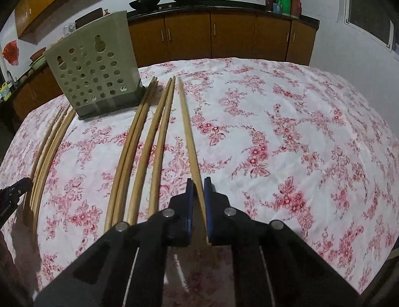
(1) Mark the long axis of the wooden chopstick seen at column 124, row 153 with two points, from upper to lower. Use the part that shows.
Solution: column 154, row 76 and column 107, row 233
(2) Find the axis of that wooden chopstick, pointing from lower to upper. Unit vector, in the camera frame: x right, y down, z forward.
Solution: (-0.01, -0.82, 0.57)
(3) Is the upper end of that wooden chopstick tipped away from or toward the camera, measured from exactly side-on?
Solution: Away
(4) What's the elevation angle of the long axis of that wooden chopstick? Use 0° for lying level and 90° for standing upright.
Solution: 1°
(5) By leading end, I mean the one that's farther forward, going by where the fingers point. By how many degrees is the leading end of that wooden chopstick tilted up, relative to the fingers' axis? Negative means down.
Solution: 37
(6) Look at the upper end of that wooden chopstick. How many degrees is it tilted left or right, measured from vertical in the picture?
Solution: Right by 17°
